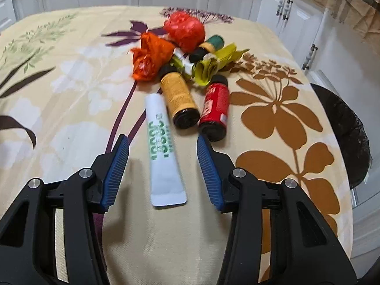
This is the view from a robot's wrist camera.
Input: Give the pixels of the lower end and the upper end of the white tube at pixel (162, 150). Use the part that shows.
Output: (171, 207) and (153, 93)
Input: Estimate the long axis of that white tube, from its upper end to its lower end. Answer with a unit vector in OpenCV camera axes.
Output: (0.22, 0.90, -0.37)
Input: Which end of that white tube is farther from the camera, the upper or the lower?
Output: upper
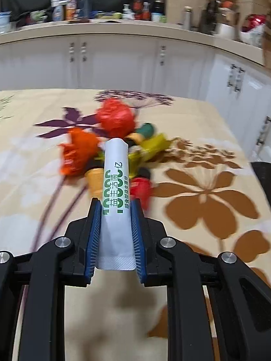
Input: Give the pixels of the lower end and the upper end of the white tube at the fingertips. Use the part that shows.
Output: (116, 270) and (115, 138)
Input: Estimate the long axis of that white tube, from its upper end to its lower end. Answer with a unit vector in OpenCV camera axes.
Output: (0.07, 0.82, -0.58)
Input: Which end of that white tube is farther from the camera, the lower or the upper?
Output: upper
